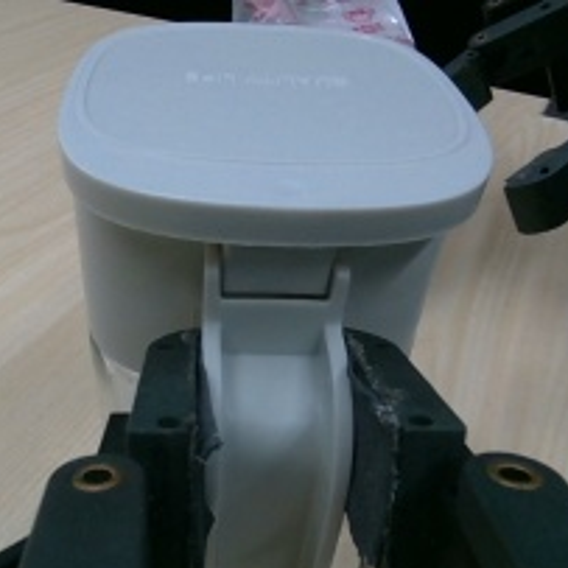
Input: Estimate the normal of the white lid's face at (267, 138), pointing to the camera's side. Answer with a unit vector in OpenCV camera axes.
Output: (0.08, -0.72, -0.69)
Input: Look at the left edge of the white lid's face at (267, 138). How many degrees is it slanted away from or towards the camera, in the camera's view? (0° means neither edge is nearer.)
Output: towards the camera by 6 deg
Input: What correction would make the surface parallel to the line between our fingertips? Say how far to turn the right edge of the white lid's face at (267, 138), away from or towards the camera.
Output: 0 deg
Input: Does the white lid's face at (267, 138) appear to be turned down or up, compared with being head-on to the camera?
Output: up
